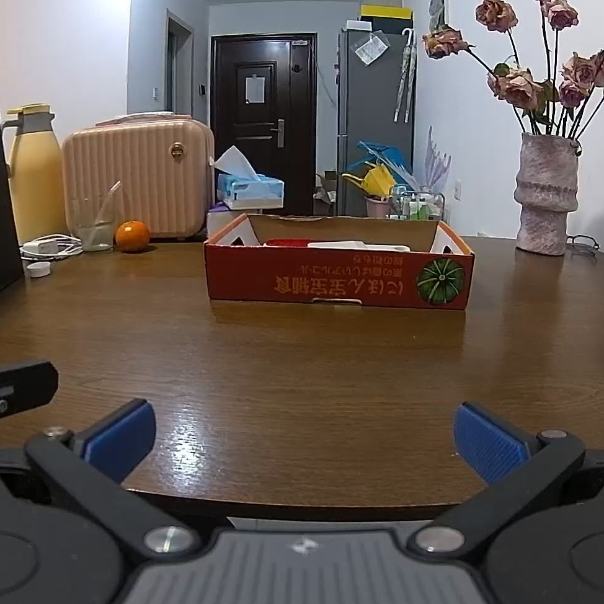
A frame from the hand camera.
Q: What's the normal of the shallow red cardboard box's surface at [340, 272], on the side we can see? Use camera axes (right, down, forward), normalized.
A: (-0.10, 0.40, -0.91)
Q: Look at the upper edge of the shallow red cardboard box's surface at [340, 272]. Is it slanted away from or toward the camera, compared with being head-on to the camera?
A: toward
